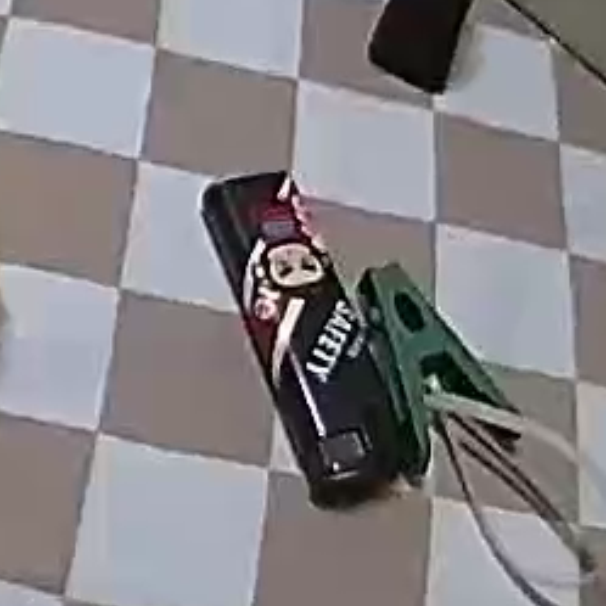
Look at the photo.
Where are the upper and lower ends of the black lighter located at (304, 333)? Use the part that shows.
(230, 175) and (372, 493)
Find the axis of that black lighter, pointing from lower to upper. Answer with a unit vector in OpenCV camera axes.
[-0.40, -0.82, 0.42]
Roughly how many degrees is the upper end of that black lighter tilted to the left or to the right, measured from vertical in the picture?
left by 24°
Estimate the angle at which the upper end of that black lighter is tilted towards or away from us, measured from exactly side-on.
away by 24°
